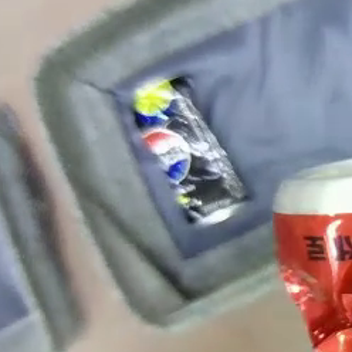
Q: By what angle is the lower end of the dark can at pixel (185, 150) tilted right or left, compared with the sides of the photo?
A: Right by 30 deg.
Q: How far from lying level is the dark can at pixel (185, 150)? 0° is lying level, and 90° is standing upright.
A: 3 deg.
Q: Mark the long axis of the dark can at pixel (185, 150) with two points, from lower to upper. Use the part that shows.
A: (227, 218) and (146, 82)
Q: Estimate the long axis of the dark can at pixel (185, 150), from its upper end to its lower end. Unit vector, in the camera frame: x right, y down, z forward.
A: x=0.53, y=0.85, z=0.01
